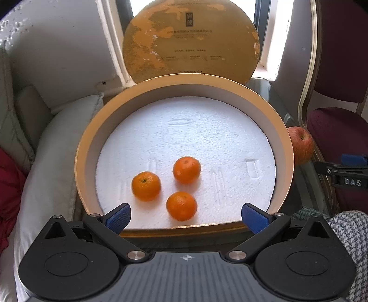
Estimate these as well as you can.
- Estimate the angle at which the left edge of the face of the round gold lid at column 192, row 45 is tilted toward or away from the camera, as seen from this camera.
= 2° away
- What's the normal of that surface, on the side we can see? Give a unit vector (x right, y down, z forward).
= [-0.08, 0.29, -0.96]
